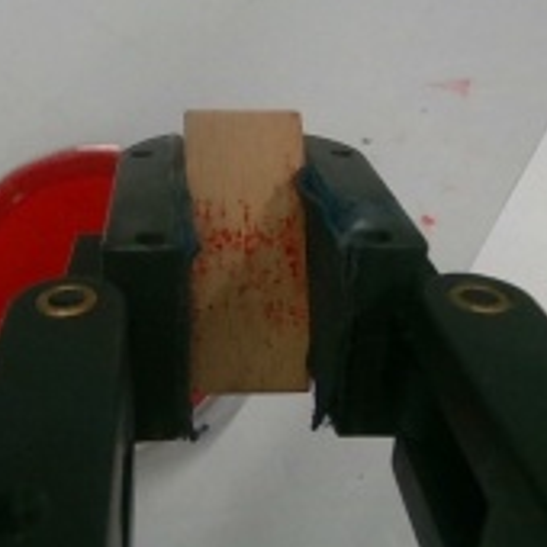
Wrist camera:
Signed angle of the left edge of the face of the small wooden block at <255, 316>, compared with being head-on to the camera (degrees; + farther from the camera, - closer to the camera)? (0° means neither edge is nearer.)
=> -6
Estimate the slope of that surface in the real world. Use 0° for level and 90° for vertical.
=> 11°
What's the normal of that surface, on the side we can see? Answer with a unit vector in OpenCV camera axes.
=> (0.13, -0.05, -0.99)
